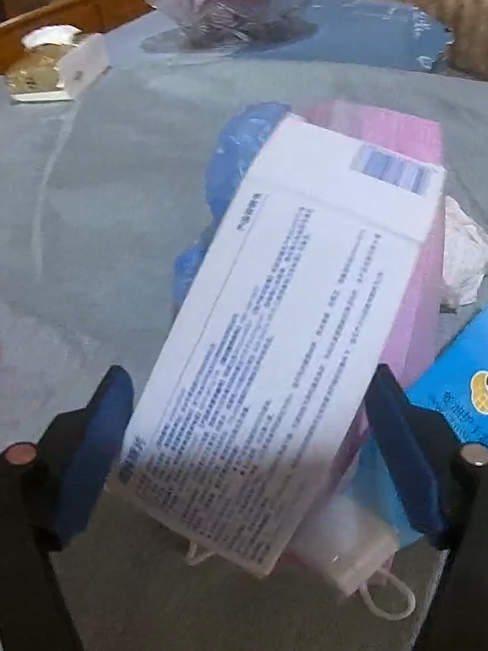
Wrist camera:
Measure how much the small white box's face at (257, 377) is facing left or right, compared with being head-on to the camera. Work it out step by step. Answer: Normal (right, down, forward): (-0.25, -0.13, -0.96)
Result: 12° left
